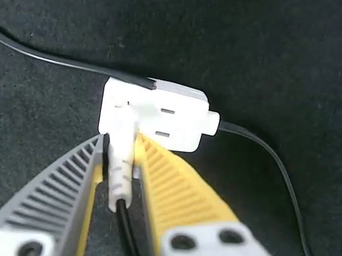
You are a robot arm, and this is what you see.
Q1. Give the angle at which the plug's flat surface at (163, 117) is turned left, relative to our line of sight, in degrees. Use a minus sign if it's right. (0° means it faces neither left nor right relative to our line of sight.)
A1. -5

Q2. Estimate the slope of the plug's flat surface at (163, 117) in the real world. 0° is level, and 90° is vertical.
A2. 3°

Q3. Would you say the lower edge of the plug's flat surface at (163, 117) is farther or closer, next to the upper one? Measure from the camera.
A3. Farther

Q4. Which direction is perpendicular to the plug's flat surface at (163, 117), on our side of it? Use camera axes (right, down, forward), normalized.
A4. (0.10, 0.36, -0.93)

